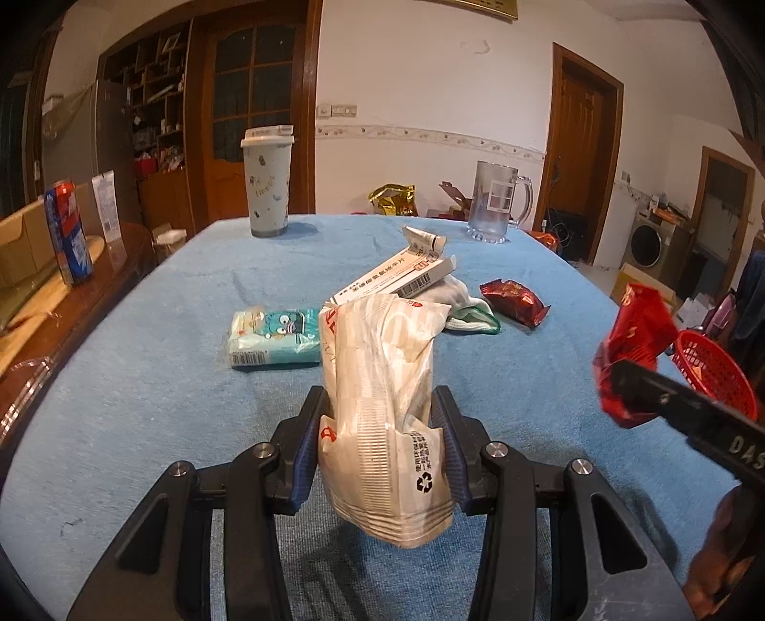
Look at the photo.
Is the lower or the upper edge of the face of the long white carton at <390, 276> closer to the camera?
Lower.
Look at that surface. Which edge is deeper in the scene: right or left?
Left.
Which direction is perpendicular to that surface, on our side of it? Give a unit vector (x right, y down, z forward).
(-0.41, -0.70, -0.59)
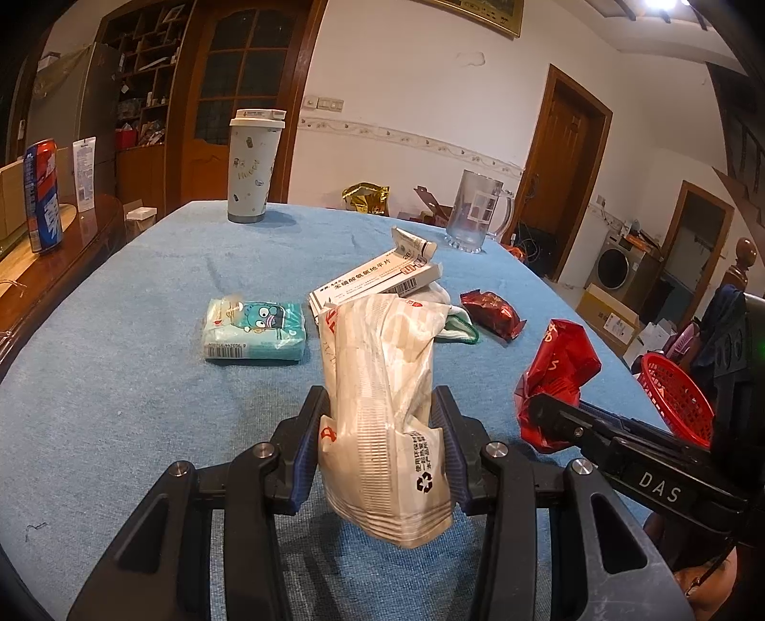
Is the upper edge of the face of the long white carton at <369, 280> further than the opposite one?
Yes.
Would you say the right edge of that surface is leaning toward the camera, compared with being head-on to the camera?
Yes.
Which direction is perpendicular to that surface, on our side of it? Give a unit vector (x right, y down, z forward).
(-0.26, -0.73, -0.64)
